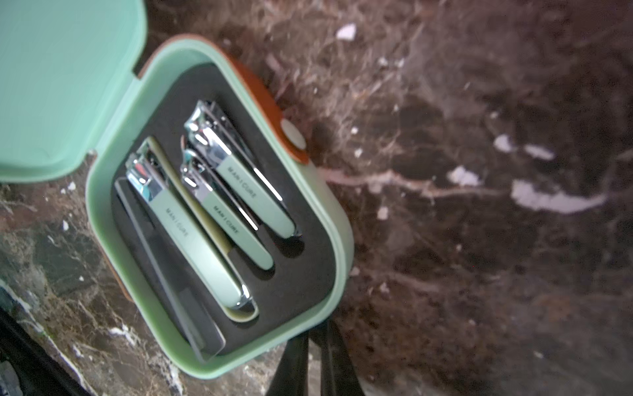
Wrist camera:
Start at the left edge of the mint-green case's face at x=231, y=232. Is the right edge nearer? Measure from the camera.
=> Yes.
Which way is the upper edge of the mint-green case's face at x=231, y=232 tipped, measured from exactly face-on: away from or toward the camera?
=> Toward.
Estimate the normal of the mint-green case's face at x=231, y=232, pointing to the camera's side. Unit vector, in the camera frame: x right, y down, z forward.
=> [-0.24, 0.20, -0.95]
